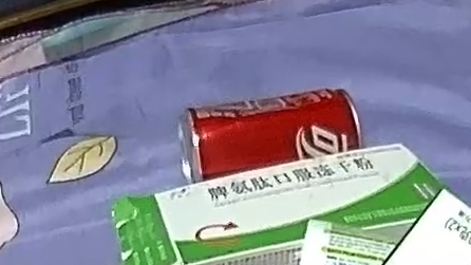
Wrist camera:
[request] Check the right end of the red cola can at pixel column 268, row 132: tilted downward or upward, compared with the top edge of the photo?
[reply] Upward
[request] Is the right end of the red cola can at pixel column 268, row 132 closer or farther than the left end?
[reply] Farther
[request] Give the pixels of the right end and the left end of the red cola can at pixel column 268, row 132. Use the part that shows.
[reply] column 357, row 117 and column 180, row 151
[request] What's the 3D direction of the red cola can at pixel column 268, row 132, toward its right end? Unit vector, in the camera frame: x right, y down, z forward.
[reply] x=0.97, y=-0.20, z=0.13
